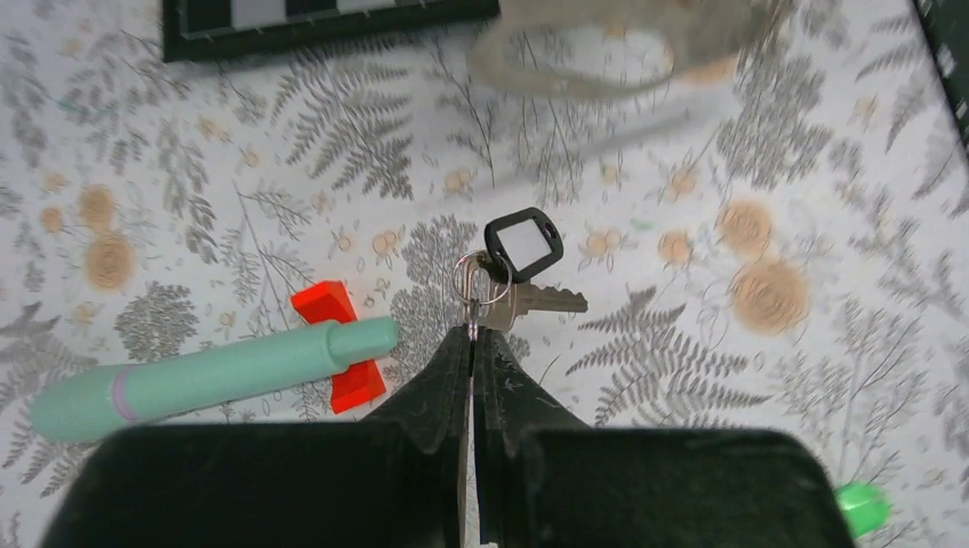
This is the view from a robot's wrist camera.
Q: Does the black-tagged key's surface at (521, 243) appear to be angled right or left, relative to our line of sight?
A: right
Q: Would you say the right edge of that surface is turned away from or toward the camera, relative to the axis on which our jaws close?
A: away from the camera
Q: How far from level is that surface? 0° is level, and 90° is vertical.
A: 64 deg
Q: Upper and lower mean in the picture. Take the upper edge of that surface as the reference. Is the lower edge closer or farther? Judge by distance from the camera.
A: closer
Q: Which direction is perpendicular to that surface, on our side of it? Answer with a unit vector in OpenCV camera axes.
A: (0.74, -0.40, -0.54)
